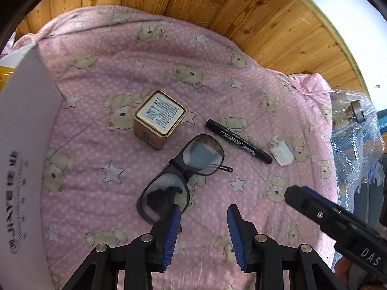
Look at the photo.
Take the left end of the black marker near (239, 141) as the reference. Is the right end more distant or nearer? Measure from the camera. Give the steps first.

Ends: right (271, 162); left (206, 122)
Axis, left to right (right, down, forward): x=0.87, y=0.45, z=0.19
Result: More distant

